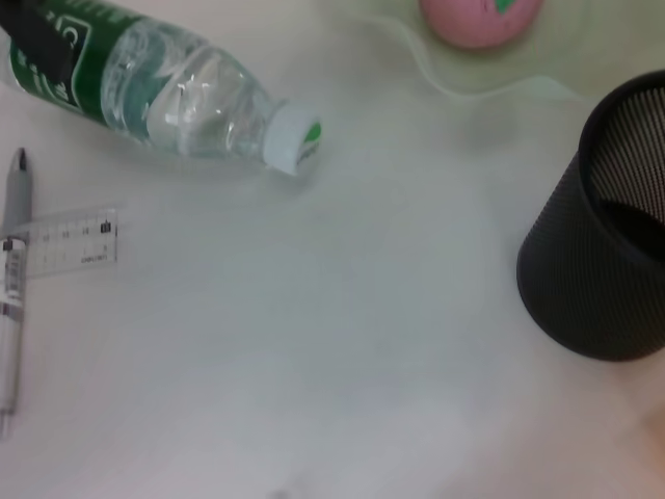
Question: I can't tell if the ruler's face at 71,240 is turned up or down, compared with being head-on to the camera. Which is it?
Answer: Up.

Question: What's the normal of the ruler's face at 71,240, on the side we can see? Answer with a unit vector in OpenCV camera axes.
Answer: (-0.05, -0.38, -0.92)

